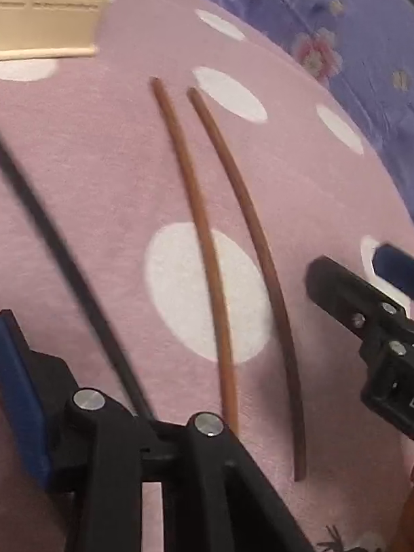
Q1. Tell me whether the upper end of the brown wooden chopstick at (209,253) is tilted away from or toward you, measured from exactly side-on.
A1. away

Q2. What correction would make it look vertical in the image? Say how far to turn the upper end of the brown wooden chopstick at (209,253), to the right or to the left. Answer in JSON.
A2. {"turn": "right", "degrees": 12}

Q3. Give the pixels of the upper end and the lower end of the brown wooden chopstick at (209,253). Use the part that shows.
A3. (153,77) and (228,435)

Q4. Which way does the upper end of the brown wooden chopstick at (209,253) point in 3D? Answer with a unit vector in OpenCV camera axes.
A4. x=-0.18, y=-0.84, z=0.51

